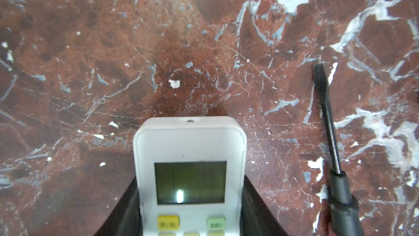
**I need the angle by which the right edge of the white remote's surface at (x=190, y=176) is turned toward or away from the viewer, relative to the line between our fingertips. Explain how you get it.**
Normal (right, down, forward): (0.11, 0.34, -0.93)
Line between the fingertips: (0.99, -0.01, 0.11)
Result: 0 degrees

